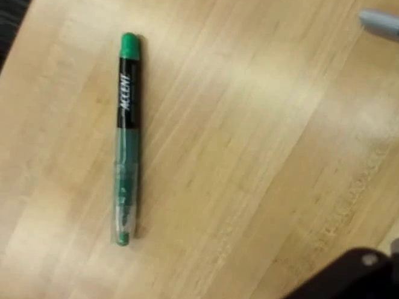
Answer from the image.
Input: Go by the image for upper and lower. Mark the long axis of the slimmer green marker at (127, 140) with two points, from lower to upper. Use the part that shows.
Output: (123, 245) and (130, 33)
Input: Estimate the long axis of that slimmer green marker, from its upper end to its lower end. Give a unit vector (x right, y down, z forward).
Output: x=-0.07, y=0.99, z=0.14
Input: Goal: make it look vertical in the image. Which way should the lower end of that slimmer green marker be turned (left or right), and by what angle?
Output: turn it 2° right
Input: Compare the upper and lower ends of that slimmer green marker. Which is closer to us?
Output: the upper end
